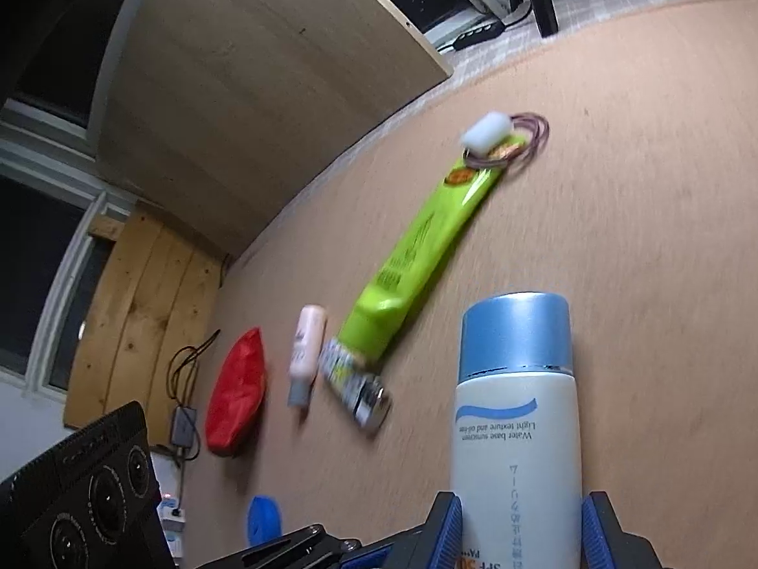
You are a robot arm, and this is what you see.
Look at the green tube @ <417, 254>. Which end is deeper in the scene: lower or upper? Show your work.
Ends: lower <355, 358>; upper <486, 156>
Axis, upper to lower (right, down, forward): [-0.51, 0.85, -0.10]
Result: Upper.
